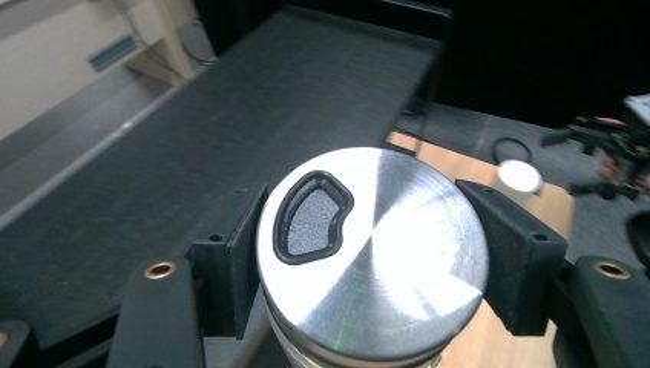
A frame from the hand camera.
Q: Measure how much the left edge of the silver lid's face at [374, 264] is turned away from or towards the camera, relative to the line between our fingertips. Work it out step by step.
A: Normal (right, down, forward): [-0.02, -0.55, -0.83]
Line between the fingertips: [1.00, 0.00, 0.00]
Result: away from the camera by 1°
